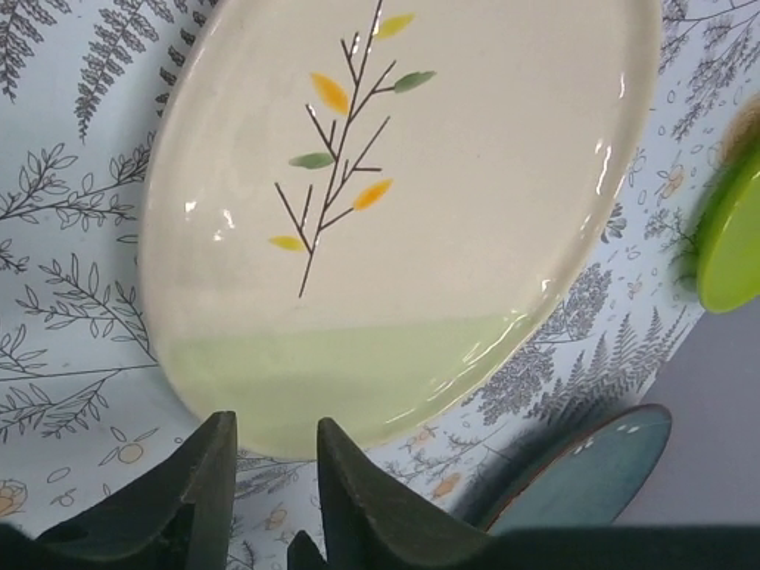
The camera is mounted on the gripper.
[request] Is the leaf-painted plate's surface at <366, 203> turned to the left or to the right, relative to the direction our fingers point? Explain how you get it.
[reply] Normal (right, down, forward): [0.60, 0.50, -0.63]
Fingers: [-0.11, -0.68, 0.72]
Result: right
